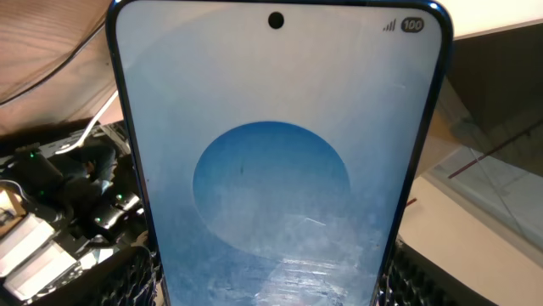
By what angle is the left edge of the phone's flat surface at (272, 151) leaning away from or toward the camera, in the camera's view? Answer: away by 3°
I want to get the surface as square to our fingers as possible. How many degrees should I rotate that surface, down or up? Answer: turn it down by 2°
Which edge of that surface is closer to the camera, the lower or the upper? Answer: upper
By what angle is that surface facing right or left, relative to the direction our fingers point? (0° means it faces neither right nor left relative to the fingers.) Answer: left by 2°
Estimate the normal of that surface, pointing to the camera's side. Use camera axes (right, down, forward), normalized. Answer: x=-0.05, y=0.41, z=-0.91
